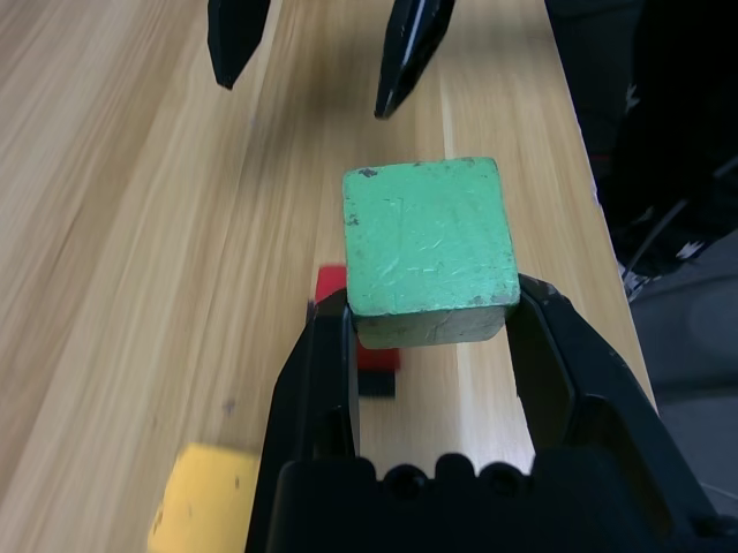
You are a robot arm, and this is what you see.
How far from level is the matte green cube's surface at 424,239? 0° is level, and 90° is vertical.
8°.
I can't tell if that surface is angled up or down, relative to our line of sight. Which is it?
Up.
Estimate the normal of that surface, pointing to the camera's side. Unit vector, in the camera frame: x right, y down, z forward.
(-0.10, -0.35, -0.93)
